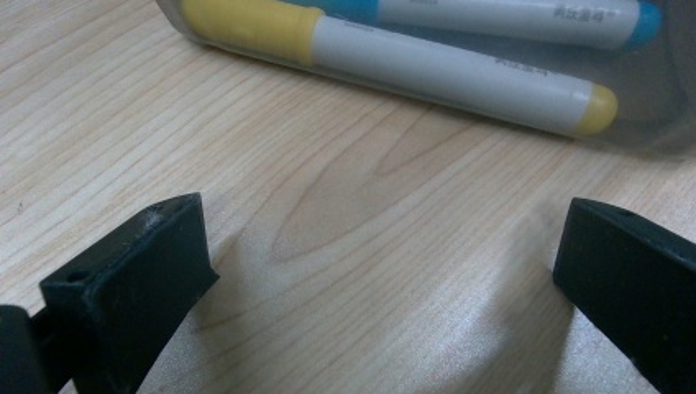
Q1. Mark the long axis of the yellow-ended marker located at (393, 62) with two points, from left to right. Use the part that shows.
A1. (179, 14) and (615, 113)

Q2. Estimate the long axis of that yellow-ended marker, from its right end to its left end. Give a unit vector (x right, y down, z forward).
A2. x=-0.96, y=-0.26, z=0.11

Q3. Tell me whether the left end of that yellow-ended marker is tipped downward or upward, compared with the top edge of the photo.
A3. up

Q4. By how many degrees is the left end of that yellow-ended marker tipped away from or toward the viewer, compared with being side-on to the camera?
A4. 6° away

